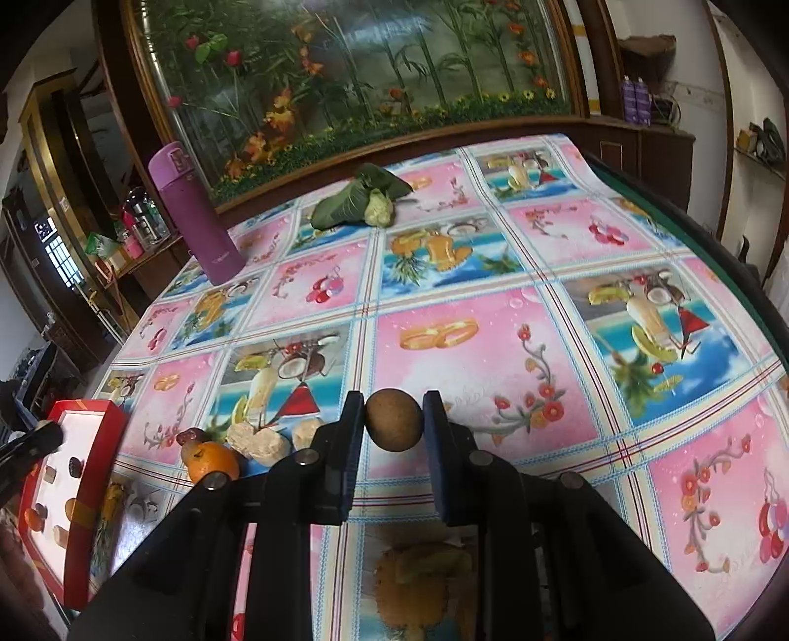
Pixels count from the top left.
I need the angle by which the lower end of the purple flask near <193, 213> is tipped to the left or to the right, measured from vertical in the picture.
Right by 28°
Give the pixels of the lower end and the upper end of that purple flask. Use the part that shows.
<230, 278> and <161, 147>
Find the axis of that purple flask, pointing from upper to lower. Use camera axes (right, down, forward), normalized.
x=0.24, y=0.71, z=0.66
